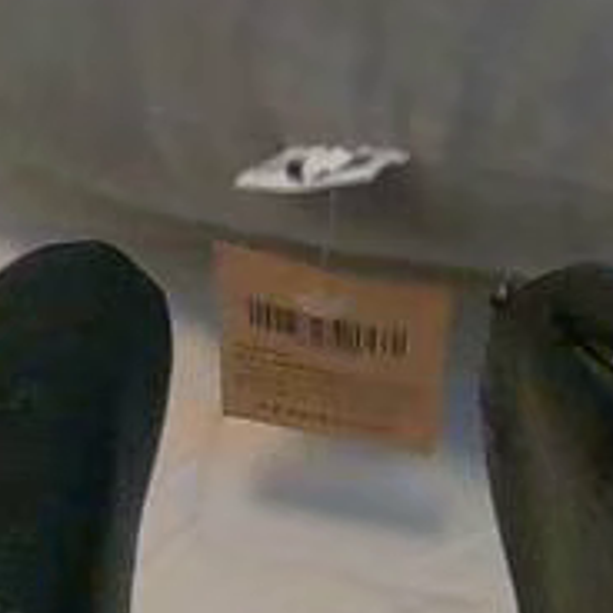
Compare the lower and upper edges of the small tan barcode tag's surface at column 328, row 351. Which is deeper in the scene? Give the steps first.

Normal (right, down, forward): [-0.34, 0.57, -0.74]
Result: lower

